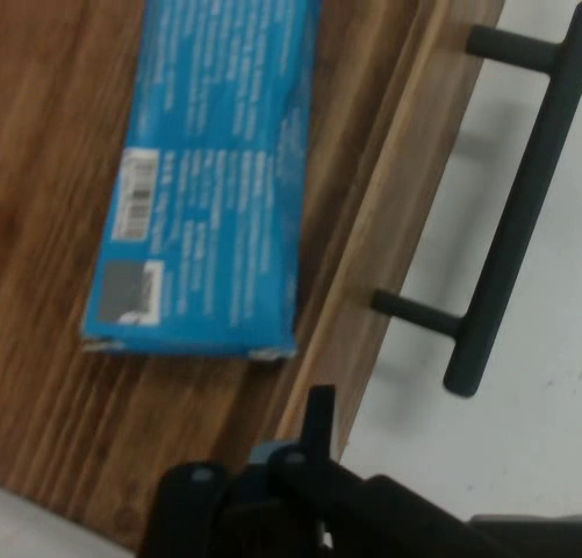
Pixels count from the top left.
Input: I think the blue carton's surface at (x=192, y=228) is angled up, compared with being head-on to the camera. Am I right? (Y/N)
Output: Y
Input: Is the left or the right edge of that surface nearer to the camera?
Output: right
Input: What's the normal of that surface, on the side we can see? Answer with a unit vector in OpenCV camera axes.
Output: (-0.23, -0.12, -0.97)
